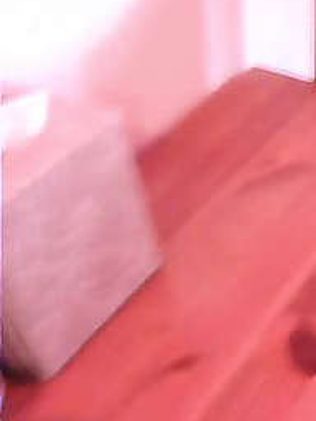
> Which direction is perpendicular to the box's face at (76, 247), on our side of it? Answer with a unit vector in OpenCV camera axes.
[0.79, 0.25, -0.56]
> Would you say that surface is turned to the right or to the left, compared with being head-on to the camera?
Right
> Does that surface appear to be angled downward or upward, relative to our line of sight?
Down
